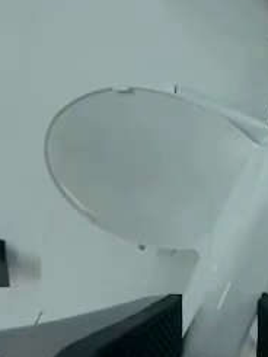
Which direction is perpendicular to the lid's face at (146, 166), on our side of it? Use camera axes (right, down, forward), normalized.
[-0.16, 0.38, -0.91]
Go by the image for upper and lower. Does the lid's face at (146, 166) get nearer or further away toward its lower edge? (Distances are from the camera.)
further away
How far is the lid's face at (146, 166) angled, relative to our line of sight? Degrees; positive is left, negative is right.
7
